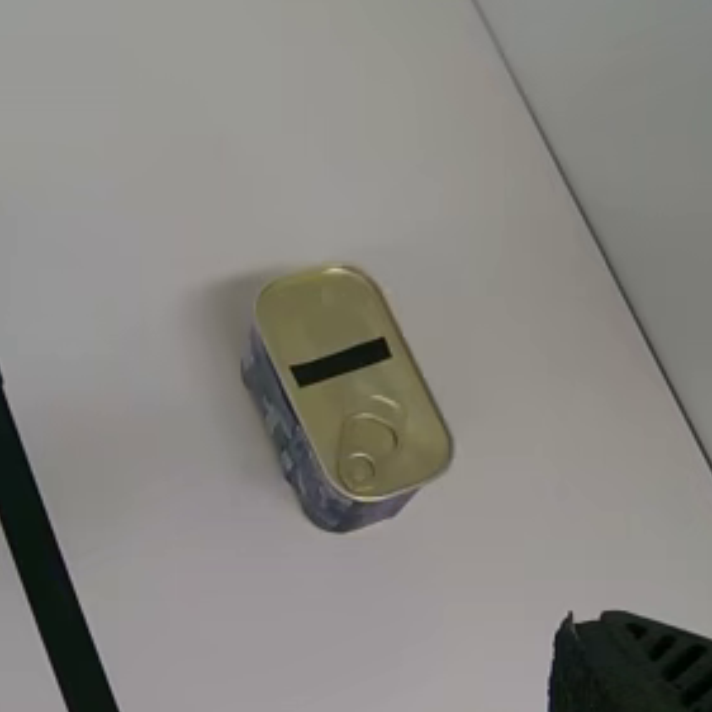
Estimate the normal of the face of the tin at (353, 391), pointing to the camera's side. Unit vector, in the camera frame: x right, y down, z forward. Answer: [0.23, -0.47, -0.85]
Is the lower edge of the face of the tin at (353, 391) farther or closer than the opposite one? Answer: Closer
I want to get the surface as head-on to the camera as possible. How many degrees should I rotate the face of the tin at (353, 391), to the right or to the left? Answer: Turn it 15 degrees left
